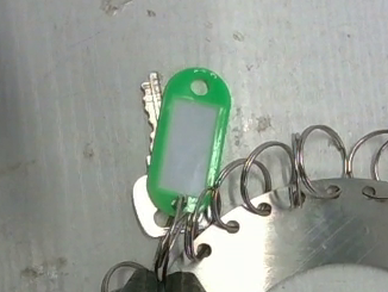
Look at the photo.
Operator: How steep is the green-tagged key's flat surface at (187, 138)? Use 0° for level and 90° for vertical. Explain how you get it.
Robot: Normal (right, down, forward): x=0.07, y=-0.22, z=-0.97
Up: x=0.08, y=-0.23, z=-0.97
Result: 1 degree
